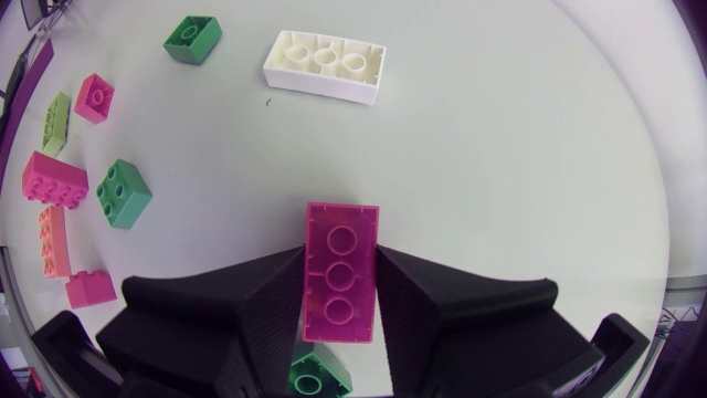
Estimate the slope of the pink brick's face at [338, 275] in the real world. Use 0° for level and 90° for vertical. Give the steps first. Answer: Normal (right, down, forward): x=0.03, y=-0.08, z=-1.00
Up: x=0.09, y=-0.14, z=-0.99
Result: 5 degrees
